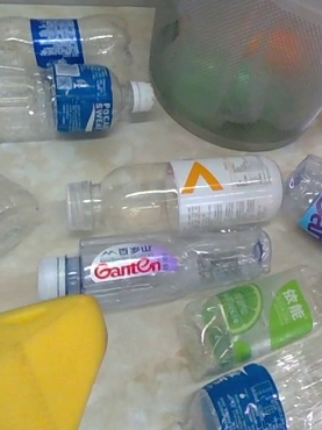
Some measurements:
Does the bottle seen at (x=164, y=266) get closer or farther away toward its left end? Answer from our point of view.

Closer

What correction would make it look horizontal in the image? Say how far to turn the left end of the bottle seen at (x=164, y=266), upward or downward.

Turn it 6° up

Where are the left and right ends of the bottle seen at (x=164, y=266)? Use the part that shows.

(x=38, y=279) and (x=271, y=255)

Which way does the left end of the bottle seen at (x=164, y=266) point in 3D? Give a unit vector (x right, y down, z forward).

[-0.97, 0.02, -0.25]

